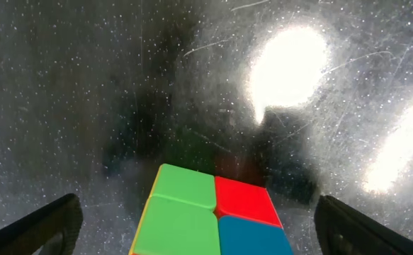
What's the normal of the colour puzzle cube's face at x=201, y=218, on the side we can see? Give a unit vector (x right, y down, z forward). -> x=0.27, y=-0.90, z=-0.34
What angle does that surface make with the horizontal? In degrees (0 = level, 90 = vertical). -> 86 deg
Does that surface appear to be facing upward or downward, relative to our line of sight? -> Up
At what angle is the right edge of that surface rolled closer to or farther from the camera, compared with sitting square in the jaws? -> Farther by 13 deg
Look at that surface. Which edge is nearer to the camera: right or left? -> Left
